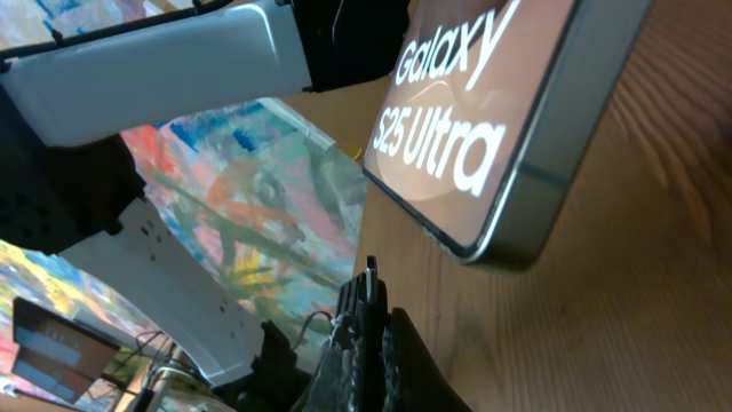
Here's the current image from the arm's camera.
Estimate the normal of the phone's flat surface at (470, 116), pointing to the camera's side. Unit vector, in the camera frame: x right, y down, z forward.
[-0.93, -0.28, -0.26]
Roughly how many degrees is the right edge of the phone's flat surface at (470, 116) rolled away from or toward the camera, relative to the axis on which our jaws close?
68° toward the camera
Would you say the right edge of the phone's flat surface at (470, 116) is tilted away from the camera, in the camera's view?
No
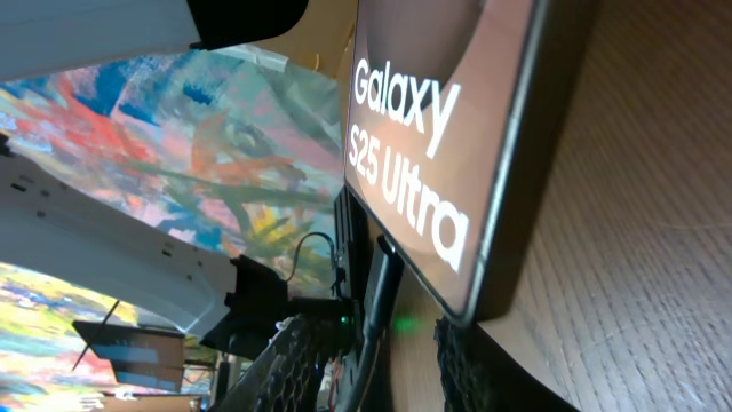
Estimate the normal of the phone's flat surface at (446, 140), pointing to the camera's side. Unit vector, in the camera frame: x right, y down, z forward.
[-0.94, 0.02, -0.34]
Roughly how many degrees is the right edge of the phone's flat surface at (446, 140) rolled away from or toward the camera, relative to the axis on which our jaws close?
70° toward the camera
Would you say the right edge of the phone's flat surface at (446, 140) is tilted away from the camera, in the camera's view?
No
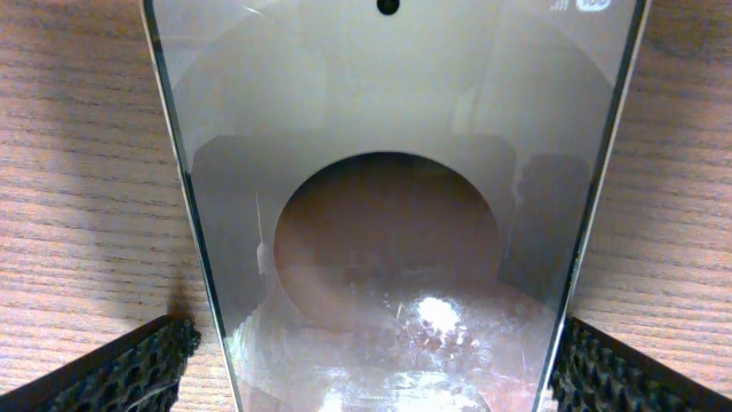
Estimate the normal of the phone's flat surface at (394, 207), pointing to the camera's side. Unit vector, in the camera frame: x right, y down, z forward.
[-0.02, 0.40, -0.92]
